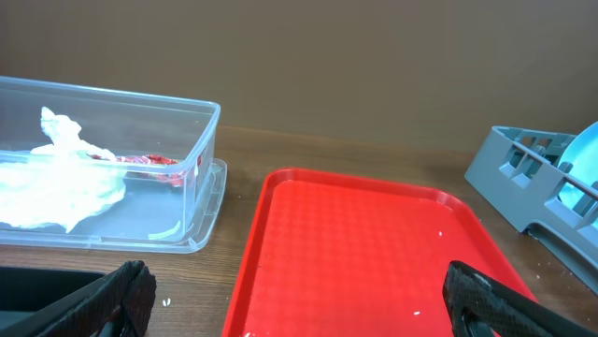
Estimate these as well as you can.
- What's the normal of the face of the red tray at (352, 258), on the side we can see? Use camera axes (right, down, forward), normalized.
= (0.14, -0.86, -0.49)
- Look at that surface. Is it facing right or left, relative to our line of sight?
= Right.
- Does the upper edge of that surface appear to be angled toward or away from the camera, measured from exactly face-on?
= Away.
